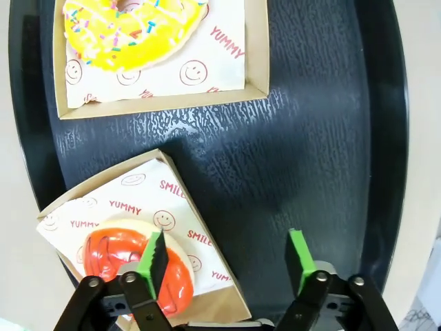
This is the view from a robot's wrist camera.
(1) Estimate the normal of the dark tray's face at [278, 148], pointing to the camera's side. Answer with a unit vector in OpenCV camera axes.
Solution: [-0.06, 0.28, -0.96]
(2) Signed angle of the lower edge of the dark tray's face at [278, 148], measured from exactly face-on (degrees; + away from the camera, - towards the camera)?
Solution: 12
